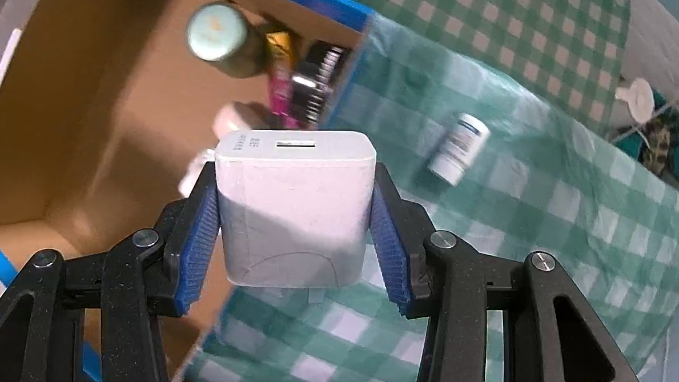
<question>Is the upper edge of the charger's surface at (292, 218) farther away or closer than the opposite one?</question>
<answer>closer</answer>
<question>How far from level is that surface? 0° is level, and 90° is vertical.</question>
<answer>21 degrees</answer>
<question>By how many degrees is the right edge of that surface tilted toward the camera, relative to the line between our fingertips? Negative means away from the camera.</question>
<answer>1</answer>
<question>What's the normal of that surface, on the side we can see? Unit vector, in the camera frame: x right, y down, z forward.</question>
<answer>[0.11, 0.45, -0.89]</answer>
